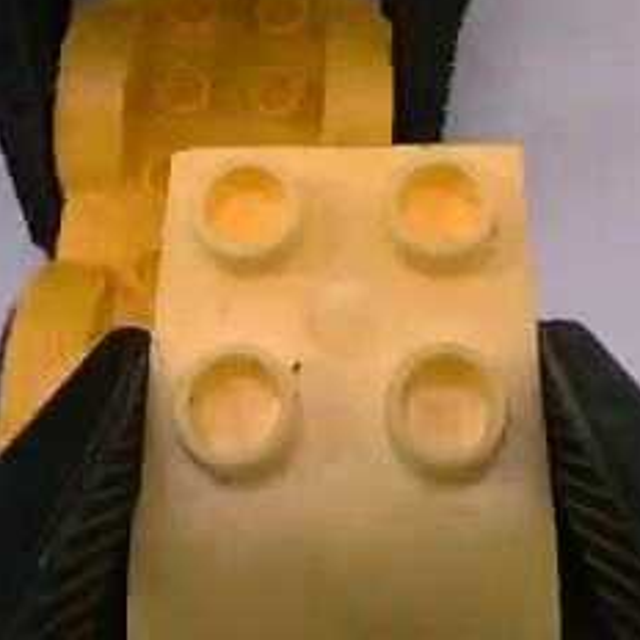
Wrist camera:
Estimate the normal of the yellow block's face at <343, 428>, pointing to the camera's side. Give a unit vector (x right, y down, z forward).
[-0.04, -0.25, -0.97]
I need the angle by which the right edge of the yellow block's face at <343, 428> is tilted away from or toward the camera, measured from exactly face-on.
Toward by 1°
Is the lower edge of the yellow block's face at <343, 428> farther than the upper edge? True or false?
False
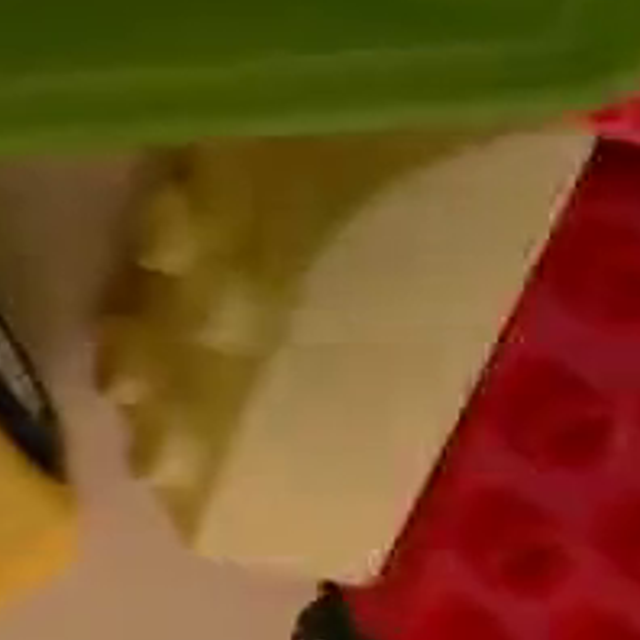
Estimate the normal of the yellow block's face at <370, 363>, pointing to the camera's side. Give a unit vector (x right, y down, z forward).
[0.33, 0.46, -0.82]
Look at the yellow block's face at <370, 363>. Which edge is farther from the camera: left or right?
Right
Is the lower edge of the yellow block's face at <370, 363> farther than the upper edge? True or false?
True
